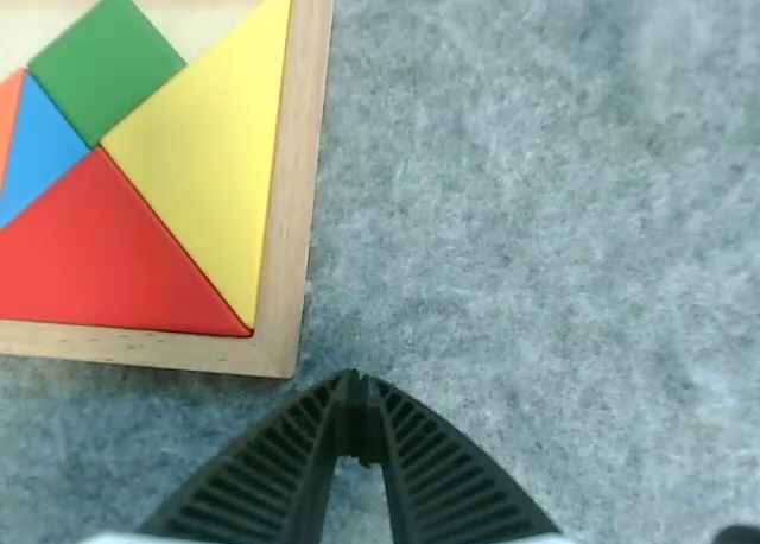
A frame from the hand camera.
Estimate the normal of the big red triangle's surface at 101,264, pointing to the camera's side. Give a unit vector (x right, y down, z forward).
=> (-0.13, -0.17, -0.98)
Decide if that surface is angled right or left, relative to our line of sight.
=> Left
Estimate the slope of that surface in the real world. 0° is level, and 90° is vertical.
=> 1°
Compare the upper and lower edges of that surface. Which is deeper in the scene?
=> The upper edge
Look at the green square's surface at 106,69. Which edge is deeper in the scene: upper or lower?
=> The upper edge
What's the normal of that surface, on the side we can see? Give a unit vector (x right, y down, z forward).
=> (-0.10, -0.19, -0.98)
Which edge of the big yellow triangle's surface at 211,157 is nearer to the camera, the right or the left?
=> The right edge
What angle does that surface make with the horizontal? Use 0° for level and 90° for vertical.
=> 1°
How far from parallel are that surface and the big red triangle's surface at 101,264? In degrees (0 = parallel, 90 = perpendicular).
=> 2°
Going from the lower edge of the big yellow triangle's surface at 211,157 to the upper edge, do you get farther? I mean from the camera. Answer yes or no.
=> Yes
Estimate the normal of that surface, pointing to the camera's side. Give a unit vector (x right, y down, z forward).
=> (-0.10, -0.18, -0.98)
